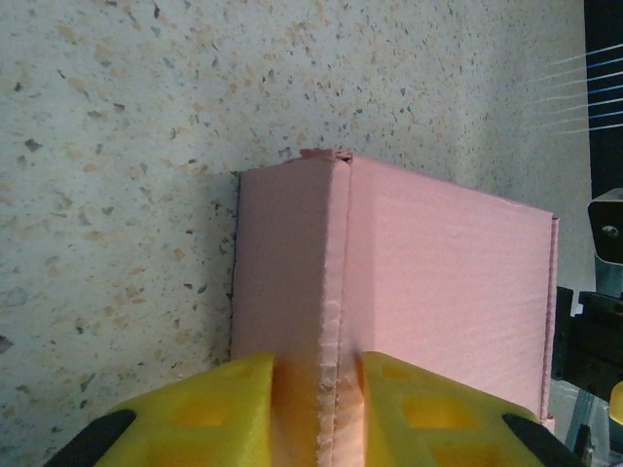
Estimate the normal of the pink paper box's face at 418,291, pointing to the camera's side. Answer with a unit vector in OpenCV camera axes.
[0.65, 0.01, -0.76]

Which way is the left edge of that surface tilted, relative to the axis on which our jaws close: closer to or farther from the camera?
Closer

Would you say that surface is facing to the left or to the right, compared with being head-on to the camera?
Right

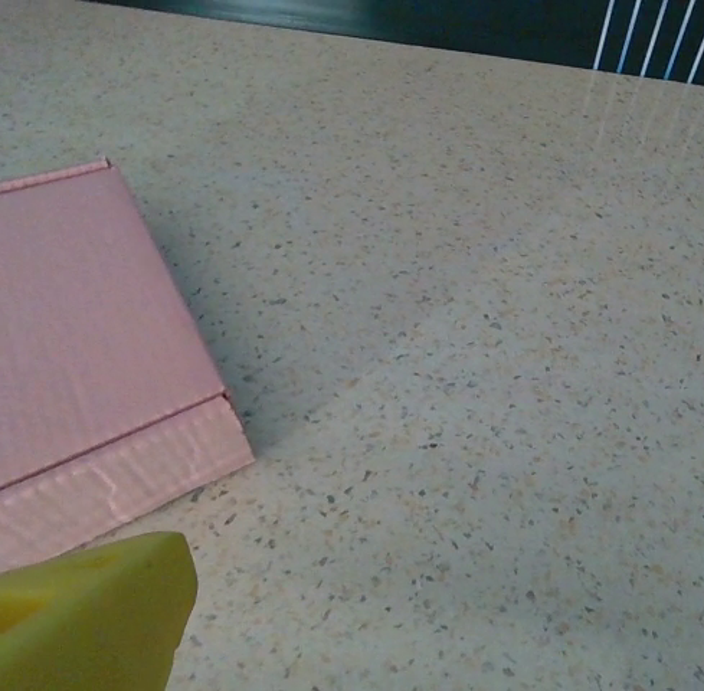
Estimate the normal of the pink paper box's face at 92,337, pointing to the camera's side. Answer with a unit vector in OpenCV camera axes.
[-0.06, -0.63, -0.77]

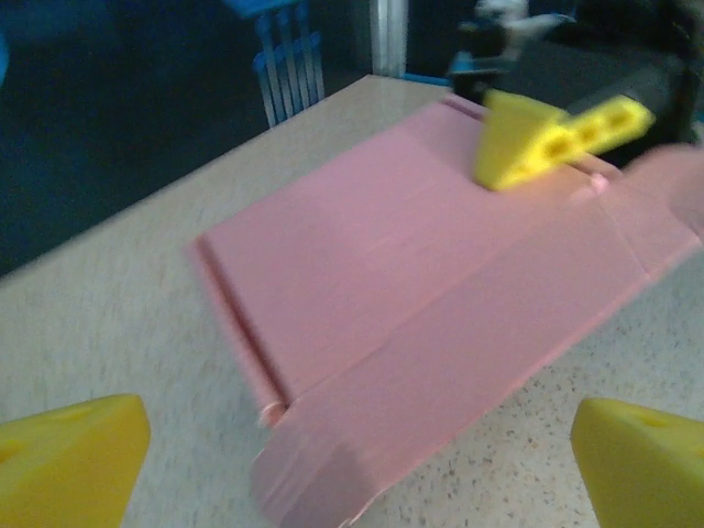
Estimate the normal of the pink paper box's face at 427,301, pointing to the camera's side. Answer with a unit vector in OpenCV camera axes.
[-0.25, -0.63, -0.73]

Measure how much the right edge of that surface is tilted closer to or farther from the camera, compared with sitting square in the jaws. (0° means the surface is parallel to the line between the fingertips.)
14 deg closer

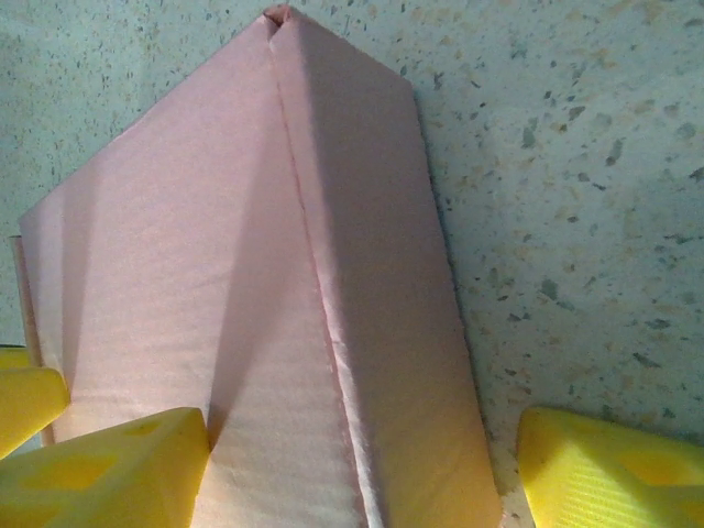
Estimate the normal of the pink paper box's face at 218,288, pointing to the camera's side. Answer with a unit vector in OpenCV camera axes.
[-0.60, 0.09, -0.79]

